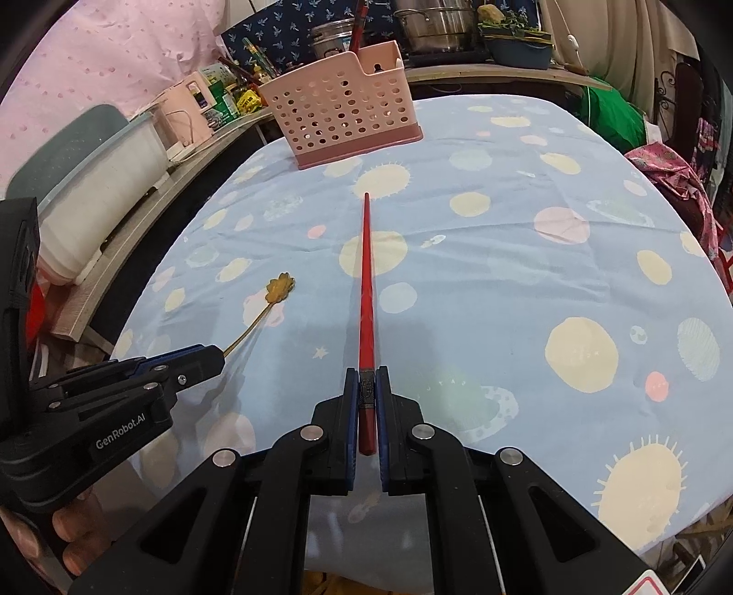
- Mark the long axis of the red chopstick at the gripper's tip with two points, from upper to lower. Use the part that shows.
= (366,193) and (367,455)
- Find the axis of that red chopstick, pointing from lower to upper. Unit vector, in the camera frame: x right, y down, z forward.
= x=0.00, y=-0.66, z=0.75
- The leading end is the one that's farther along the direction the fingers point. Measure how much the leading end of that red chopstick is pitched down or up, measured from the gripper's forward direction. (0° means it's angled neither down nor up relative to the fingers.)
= 28° up.
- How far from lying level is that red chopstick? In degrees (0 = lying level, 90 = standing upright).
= 9°.
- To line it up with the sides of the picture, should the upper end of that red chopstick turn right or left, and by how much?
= 0°.
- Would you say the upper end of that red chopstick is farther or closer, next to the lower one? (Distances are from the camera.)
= Farther.
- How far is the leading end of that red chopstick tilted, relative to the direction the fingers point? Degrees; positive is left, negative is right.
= 0
